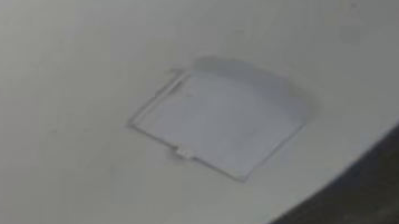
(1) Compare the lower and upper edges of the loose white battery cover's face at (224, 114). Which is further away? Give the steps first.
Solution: Normal (right, down, forward): x=0.27, y=-0.64, z=-0.72
Result: upper
